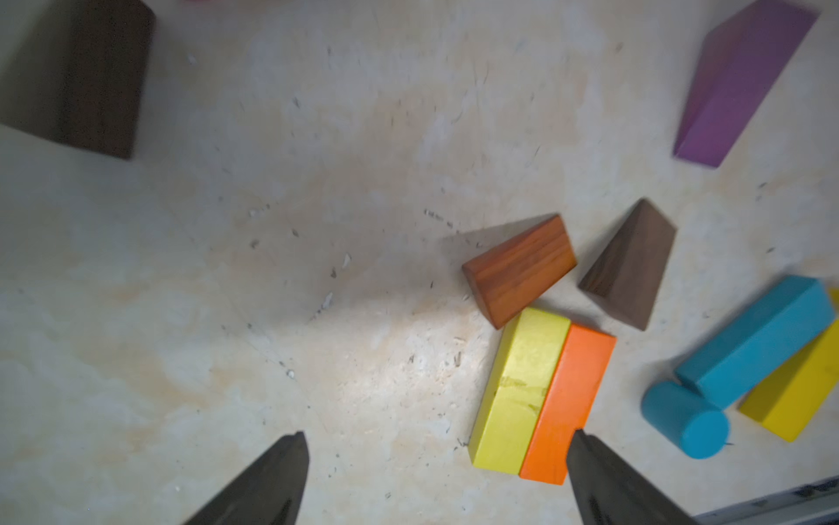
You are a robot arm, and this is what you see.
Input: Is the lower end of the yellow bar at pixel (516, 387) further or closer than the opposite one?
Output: further
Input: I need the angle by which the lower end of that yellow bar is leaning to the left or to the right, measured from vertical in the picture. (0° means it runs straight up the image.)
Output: 17 degrees left
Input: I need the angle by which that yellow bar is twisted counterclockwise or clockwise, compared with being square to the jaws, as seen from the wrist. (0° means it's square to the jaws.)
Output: 16 degrees CW
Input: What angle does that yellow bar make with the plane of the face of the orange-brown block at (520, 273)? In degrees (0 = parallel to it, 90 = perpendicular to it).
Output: 12 degrees
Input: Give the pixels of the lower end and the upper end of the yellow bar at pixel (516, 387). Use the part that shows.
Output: (488, 475) and (540, 308)
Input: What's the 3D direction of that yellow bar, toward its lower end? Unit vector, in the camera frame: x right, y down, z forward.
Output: (-0.26, 0.96, 0.10)
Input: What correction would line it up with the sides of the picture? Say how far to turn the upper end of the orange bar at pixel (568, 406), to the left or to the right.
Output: turn it 22 degrees left
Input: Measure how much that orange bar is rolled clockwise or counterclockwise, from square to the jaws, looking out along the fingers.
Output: 20 degrees CW
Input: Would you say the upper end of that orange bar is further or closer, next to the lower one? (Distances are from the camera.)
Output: closer
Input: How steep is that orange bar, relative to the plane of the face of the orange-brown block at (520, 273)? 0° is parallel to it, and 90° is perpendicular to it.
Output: 12 degrees
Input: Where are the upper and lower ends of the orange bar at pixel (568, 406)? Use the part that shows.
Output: (598, 330) and (535, 488)
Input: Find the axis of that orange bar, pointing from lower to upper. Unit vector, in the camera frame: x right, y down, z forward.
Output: (0.32, -0.94, -0.08)
